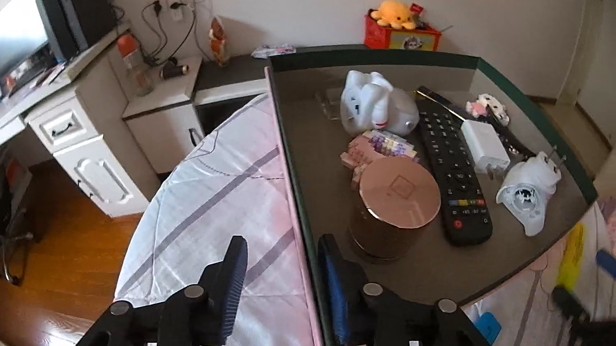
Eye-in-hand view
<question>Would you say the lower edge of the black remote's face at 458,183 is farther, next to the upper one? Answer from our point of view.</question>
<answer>No</answer>
